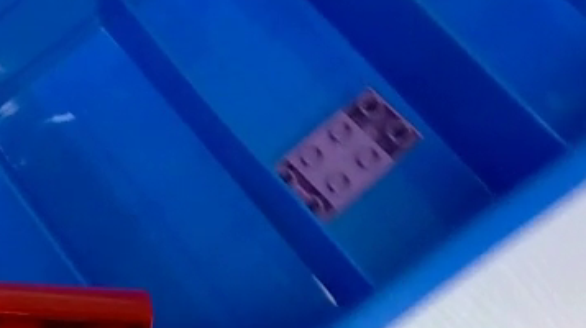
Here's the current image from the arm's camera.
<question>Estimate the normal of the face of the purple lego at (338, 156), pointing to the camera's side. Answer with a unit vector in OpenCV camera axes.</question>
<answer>[0.12, -0.31, -0.94]</answer>
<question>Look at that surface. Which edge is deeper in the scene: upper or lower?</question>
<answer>Upper.</answer>
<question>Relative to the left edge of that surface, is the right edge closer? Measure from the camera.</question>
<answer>No.</answer>
